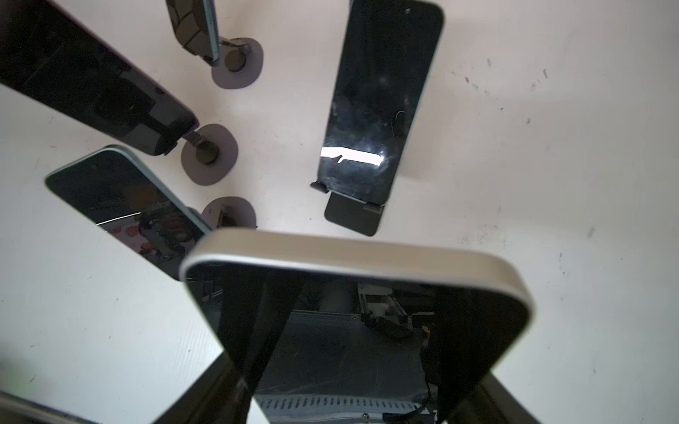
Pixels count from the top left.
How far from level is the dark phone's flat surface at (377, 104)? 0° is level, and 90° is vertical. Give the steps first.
Normal (right, down, forward): (-0.31, 0.33, -0.89)
Up: (-0.14, -0.15, -0.98)
Result: 30°.
